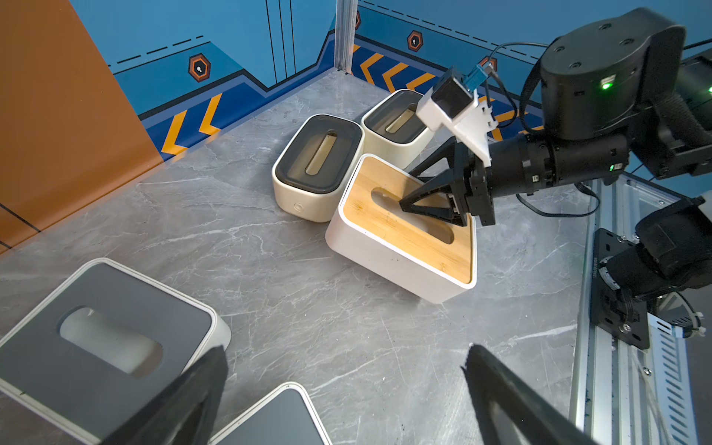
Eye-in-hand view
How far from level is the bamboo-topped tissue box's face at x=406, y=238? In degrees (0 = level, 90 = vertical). 13 degrees
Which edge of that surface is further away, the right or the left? right
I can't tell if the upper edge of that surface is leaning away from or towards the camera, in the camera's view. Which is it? away
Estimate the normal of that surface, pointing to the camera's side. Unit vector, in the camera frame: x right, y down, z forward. x=0.31, y=-0.49, z=-0.81
